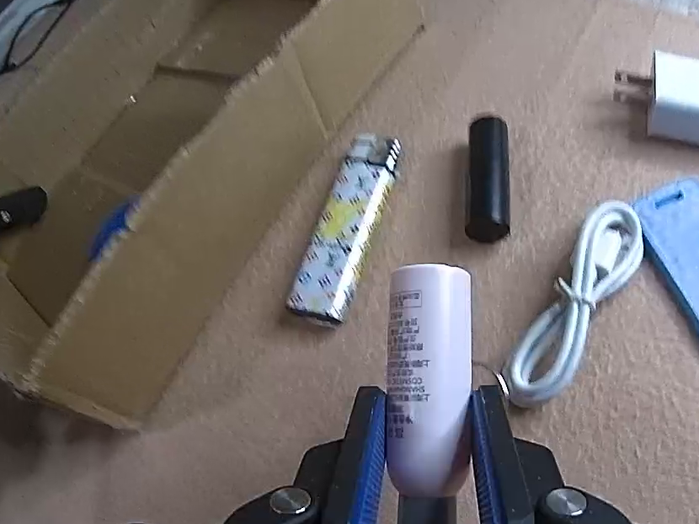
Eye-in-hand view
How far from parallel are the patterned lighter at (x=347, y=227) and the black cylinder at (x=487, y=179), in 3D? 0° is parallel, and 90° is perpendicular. 12°.
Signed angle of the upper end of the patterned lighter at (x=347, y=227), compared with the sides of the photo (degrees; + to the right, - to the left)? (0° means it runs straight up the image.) 20
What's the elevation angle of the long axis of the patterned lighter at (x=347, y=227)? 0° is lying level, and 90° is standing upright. 0°.
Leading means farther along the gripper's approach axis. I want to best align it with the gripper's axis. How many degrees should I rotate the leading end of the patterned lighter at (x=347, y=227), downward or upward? Turn it downward by 50°.
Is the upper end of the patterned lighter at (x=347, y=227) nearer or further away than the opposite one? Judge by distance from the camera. Further away.
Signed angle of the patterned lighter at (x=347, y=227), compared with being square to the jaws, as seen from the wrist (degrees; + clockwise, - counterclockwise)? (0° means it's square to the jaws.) 18
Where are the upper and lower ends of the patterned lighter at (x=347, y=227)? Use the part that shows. (x=382, y=133) and (x=314, y=321)
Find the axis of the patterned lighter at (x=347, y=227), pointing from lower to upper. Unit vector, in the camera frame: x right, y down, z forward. [0.30, -0.87, 0.38]
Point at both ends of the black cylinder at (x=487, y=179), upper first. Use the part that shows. (x=485, y=115) and (x=488, y=243)
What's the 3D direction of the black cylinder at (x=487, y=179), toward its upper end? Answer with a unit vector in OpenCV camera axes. [0.10, -0.90, 0.42]
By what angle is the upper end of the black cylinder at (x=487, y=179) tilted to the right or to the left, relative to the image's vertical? To the left by 1°.
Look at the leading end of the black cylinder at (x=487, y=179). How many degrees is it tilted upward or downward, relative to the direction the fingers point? Upward by 50°.
